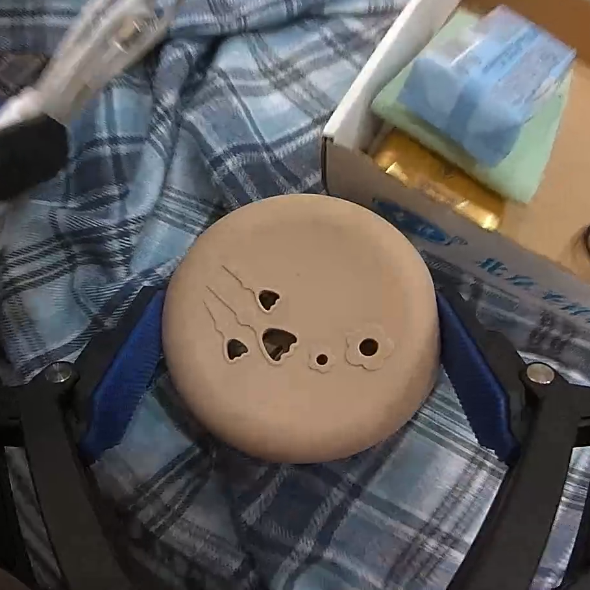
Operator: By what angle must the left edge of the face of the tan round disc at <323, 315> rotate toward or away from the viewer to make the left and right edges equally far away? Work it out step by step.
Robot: Normal (right, down, forward): [-0.07, -0.31, -0.95]
Result: 0 degrees
